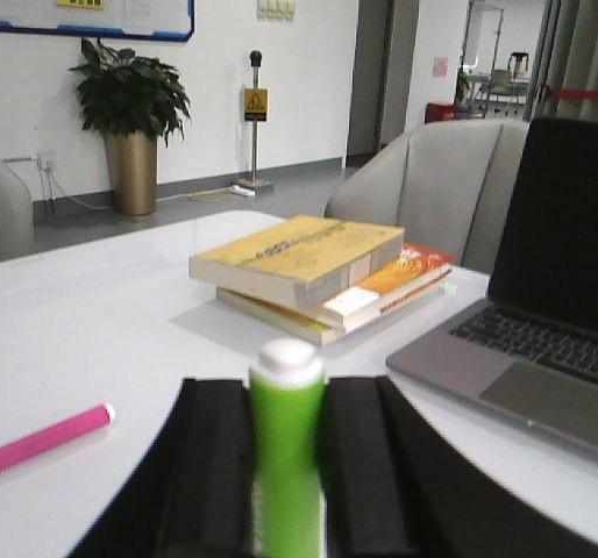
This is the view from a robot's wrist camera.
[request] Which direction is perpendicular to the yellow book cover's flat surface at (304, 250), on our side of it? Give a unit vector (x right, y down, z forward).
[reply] (-0.02, -0.94, -0.34)
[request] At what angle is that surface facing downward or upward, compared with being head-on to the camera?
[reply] Upward by 73°
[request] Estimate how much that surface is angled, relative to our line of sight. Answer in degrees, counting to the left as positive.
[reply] 4
